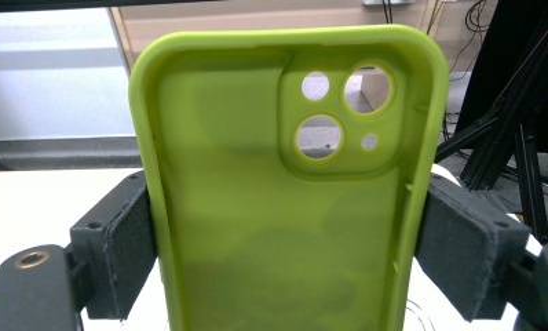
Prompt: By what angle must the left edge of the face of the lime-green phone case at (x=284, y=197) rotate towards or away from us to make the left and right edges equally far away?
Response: Turn it away from us by 6 deg

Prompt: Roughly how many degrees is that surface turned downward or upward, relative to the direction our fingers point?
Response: Downward by 1 deg

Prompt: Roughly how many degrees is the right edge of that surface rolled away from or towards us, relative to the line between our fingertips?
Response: 0 deg

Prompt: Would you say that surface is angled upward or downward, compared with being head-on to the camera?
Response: Downward

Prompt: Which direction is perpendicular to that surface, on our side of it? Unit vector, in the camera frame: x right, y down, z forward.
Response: [0.07, 0.33, -0.94]

